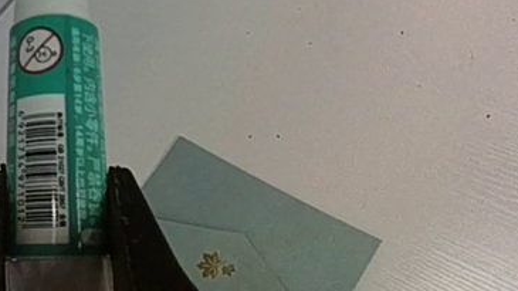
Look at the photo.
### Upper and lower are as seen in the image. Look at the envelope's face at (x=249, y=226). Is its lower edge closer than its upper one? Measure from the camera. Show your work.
Normal (right, down, forward): (-0.11, -0.33, -0.94)
Result: yes

